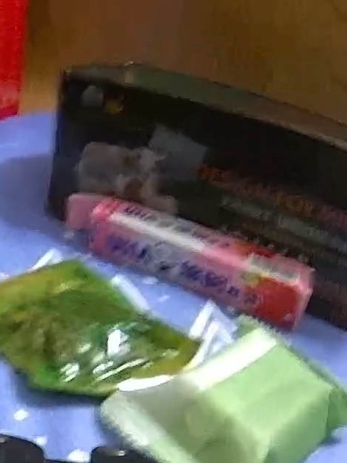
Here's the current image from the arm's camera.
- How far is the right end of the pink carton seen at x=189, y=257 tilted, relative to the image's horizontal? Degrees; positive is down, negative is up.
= 22
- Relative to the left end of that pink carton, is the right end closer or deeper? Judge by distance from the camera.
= Closer.
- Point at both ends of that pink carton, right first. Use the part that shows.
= x=307, y=306 and x=66, y=211
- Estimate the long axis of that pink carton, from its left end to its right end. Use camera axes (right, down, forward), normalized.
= (0.93, 0.31, -0.20)
